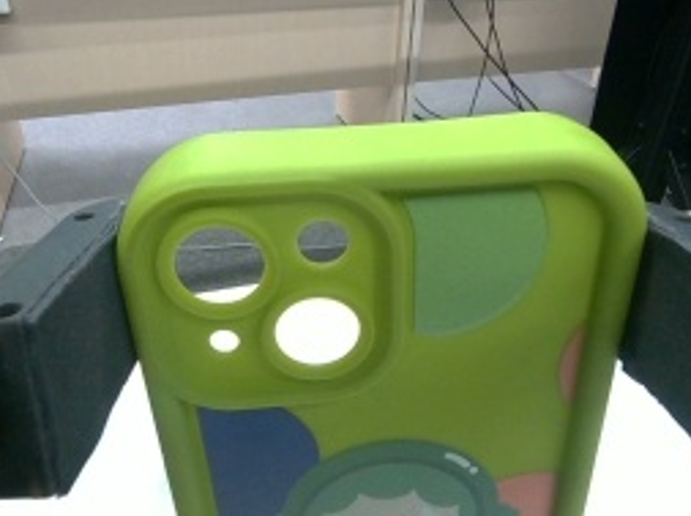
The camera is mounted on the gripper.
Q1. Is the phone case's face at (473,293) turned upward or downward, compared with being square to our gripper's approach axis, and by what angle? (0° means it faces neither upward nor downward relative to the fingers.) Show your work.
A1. Normal (right, down, forward): x=0.09, y=0.43, z=-0.90
Fingers: x=-0.03, y=-0.41, z=0.91
Result: Downward by 1°.

